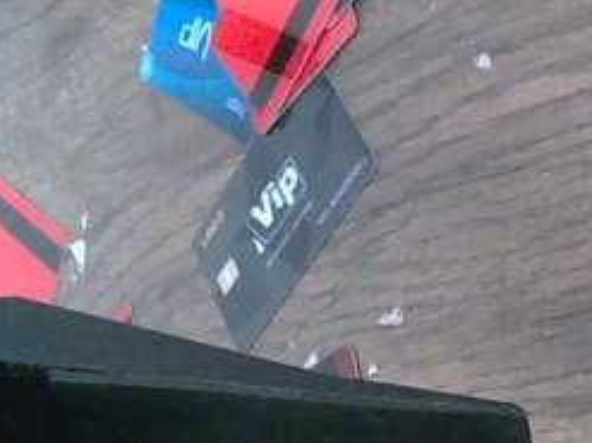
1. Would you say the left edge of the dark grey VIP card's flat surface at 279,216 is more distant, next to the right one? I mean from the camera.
yes
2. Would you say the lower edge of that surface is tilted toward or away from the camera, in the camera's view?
toward the camera
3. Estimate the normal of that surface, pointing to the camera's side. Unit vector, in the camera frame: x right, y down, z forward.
x=-0.82, y=-0.19, z=-0.54
